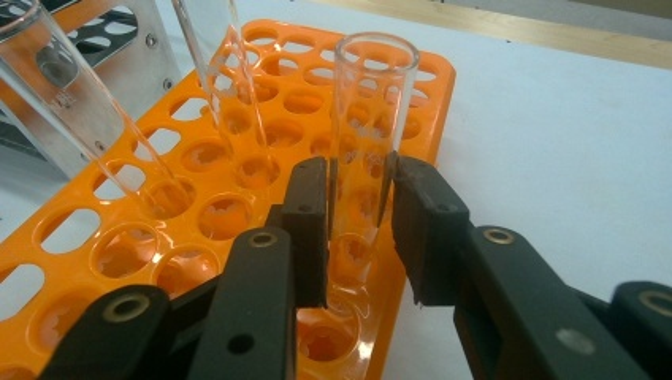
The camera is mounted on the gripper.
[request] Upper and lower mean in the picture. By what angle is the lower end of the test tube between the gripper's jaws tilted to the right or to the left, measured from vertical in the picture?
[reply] 8° to the left
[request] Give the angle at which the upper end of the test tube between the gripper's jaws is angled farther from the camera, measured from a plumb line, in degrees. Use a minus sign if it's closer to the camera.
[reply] 22
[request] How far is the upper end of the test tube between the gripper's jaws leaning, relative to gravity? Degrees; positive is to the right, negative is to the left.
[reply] 1
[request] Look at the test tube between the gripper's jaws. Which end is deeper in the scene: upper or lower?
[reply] the lower end
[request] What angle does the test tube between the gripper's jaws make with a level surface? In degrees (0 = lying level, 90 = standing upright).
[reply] 68°
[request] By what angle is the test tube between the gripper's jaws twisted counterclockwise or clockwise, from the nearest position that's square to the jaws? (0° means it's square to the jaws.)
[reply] 5° clockwise
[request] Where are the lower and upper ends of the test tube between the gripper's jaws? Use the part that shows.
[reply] column 347, row 281 and column 383, row 33
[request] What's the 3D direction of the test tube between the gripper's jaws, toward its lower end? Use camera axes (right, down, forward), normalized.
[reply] [-0.09, 0.86, 0.50]
